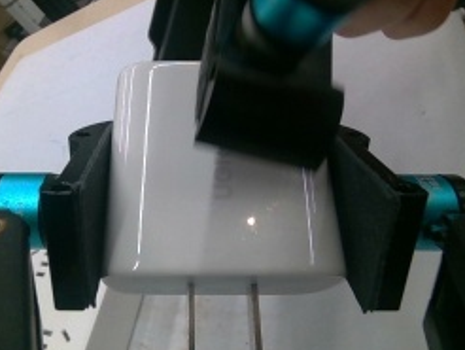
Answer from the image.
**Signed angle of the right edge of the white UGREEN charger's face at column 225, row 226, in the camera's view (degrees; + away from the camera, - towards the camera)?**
6

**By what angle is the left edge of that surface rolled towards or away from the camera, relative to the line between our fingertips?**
1° away.

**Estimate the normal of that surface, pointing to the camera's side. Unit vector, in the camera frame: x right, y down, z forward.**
(0.11, -0.25, -0.96)

